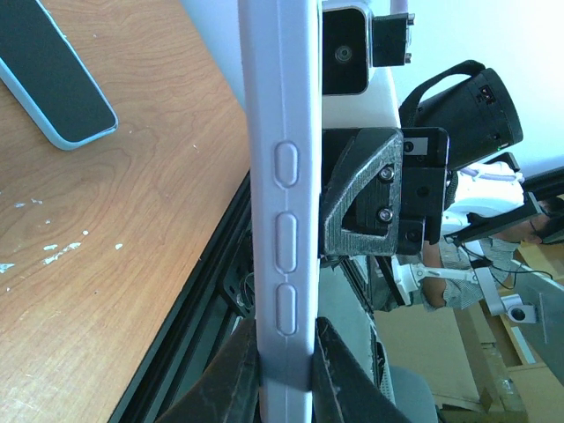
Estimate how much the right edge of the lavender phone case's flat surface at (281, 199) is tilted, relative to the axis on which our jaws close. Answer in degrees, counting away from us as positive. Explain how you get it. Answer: Normal (right, down, forward): x=-0.09, y=0.34, z=-0.94
Line between the fingertips: x=1.00, y=-0.01, z=-0.01
Result: -5
